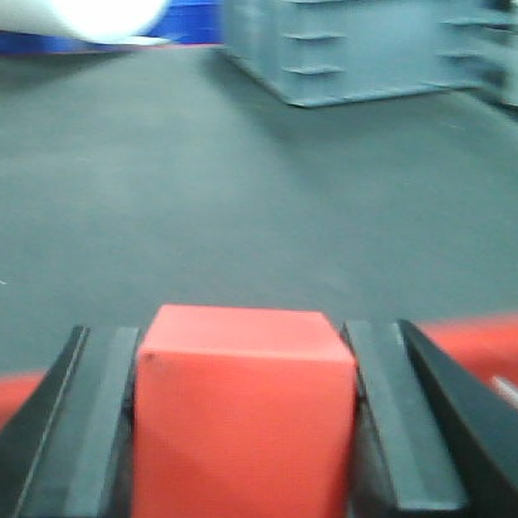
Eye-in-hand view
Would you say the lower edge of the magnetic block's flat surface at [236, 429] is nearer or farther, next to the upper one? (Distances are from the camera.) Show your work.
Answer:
Normal (right, down, forward): [0.01, 0.19, -0.98]
Result: farther
